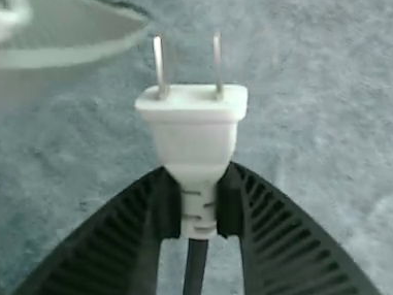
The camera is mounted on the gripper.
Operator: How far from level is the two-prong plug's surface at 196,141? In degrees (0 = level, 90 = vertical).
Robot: 49 deg
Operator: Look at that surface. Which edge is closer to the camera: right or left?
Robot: the right edge
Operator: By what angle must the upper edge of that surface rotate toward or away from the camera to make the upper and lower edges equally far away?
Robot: turn it away from the camera by 29 deg
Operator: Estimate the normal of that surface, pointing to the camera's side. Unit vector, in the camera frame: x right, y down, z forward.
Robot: x=-0.12, y=0.49, z=-0.86
